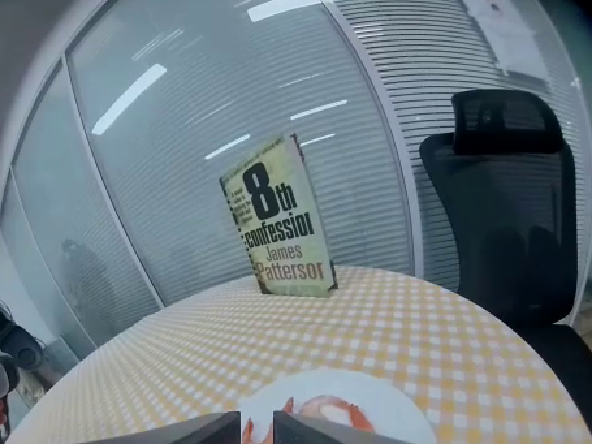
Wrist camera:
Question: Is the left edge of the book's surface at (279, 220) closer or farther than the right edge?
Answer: Farther

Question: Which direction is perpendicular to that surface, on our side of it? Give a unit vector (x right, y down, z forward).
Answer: [-0.58, 0.21, -0.79]

